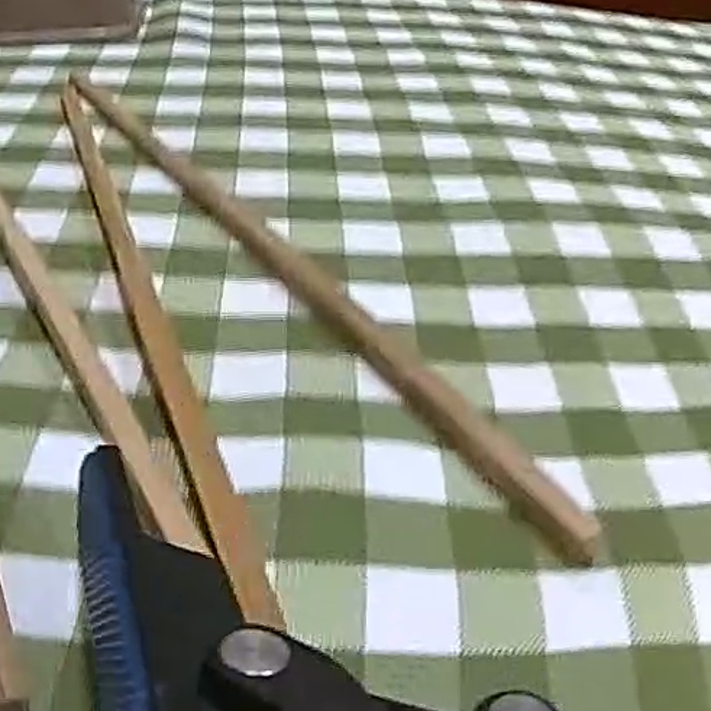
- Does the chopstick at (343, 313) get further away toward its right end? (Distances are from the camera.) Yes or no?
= No
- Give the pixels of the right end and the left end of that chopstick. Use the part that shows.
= (596, 559) and (71, 80)
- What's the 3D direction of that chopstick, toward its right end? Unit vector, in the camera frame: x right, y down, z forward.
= [0.57, 0.53, -0.62]
